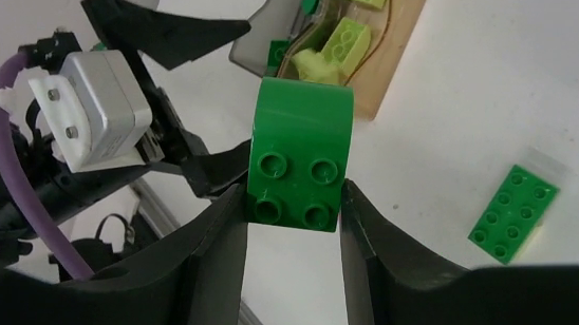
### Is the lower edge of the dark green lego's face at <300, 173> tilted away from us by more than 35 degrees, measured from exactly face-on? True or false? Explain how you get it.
Normal (right, down, forward): x=-0.06, y=0.21, z=-0.98
Result: false

